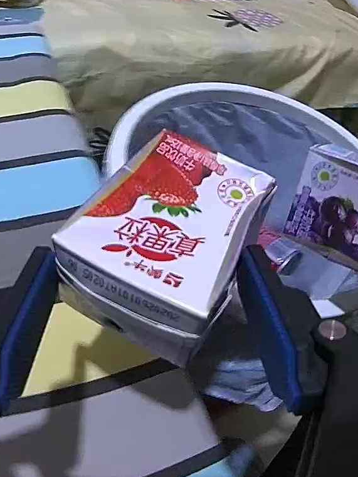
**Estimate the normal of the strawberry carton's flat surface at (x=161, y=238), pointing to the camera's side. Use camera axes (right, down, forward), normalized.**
[0.20, -0.64, -0.74]

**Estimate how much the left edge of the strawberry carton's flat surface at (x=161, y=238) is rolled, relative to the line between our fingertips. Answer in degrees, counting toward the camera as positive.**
8

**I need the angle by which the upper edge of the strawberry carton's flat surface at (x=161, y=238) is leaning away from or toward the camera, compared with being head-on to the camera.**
away by 41 degrees

